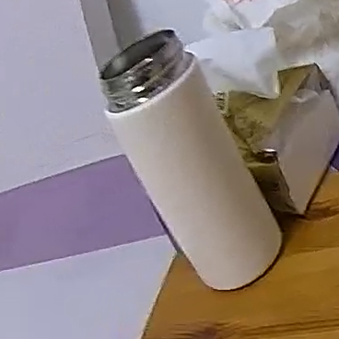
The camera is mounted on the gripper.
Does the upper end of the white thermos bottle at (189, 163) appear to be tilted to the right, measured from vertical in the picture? No
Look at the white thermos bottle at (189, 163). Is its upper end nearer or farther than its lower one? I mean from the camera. Nearer
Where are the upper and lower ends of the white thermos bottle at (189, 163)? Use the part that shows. (134, 43) and (254, 279)
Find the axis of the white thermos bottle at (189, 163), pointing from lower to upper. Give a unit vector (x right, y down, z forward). (-0.47, -0.78, -0.41)
